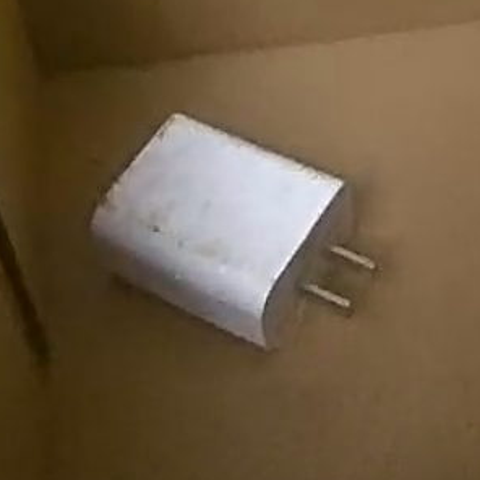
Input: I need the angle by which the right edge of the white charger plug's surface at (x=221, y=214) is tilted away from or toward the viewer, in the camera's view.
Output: toward by 7°
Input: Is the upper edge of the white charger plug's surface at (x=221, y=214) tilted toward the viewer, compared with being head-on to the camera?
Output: no
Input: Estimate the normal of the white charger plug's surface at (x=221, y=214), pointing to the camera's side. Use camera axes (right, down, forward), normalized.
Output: (-0.09, -0.54, -0.84)
